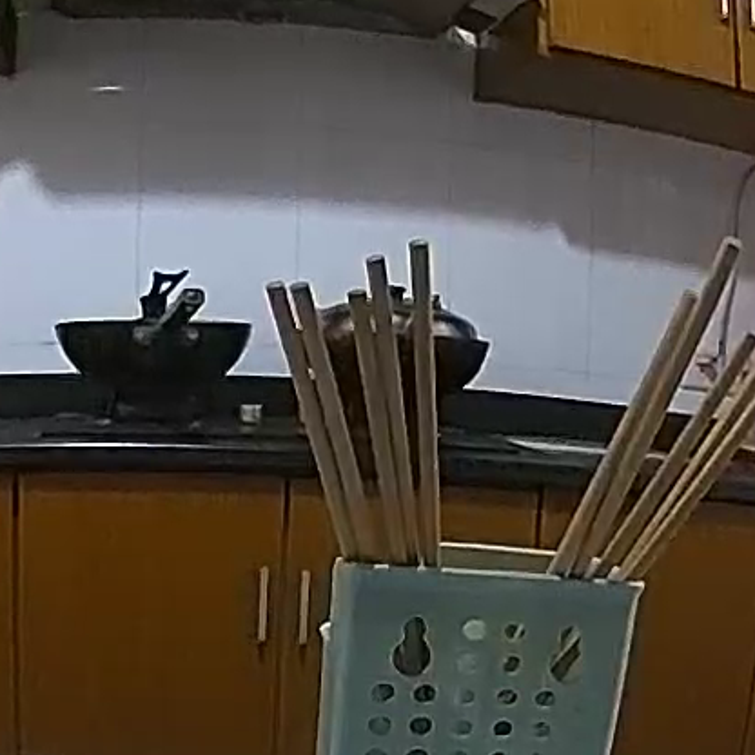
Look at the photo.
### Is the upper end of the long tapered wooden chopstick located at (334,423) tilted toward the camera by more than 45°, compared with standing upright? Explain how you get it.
Ends: upper (295,284); lower (370,562)
Axis, lower to upper (right, down, forward): (-0.21, -0.91, -0.37)
Up: (0.07, -1.00, 0.03)
Result: No.

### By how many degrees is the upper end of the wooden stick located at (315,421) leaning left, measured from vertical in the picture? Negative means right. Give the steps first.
Ends: upper (272,283); lower (354,559)
Result: 17

